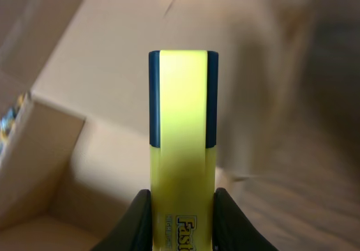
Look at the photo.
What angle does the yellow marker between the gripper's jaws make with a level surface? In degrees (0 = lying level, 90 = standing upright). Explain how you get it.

Ends: lower (182, 250); upper (180, 50)
Axis, upper to lower (right, down, forward): x=0.01, y=0.99, z=0.11
Up: x=-0.08, y=-0.11, z=-0.99
Result: 13°

